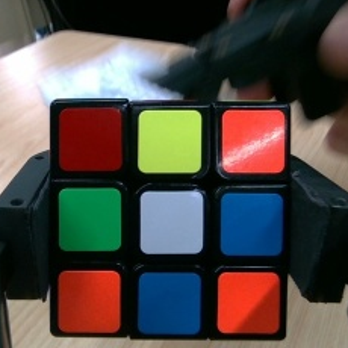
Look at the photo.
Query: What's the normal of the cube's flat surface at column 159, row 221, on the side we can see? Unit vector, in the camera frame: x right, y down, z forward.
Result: x=0.11, y=0.05, z=-0.99
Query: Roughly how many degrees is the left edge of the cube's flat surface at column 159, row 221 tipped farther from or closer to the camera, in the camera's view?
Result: 4 deg closer
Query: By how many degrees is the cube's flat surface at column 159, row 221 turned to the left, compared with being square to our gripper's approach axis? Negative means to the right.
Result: 2
